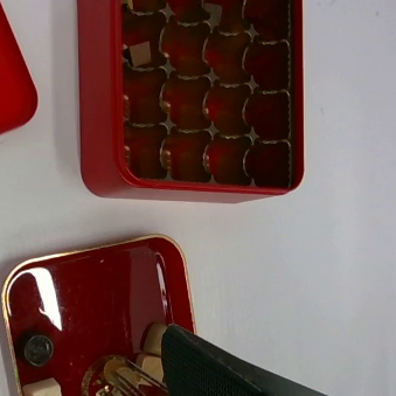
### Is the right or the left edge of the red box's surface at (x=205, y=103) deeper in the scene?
Right

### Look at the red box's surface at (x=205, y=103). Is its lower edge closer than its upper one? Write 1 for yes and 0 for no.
1

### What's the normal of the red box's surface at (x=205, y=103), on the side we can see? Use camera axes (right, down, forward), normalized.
[0.59, -0.13, -0.79]

